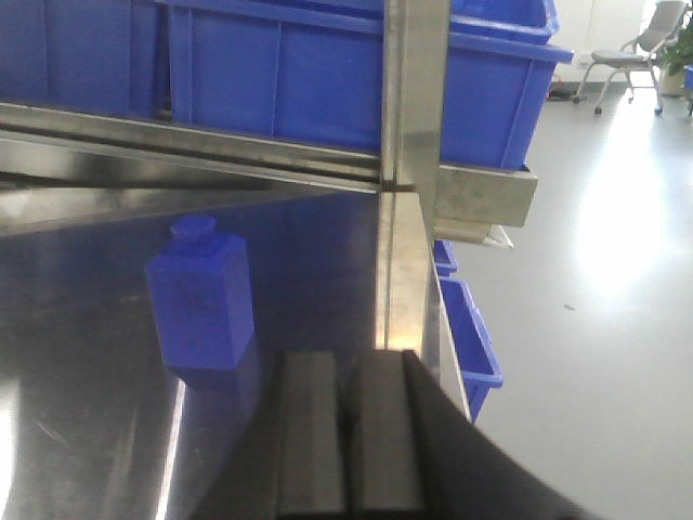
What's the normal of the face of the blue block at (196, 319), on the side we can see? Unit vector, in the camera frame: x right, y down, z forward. x=-0.12, y=0.49, z=-0.87
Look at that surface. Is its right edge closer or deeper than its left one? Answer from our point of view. closer
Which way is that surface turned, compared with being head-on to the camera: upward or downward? down
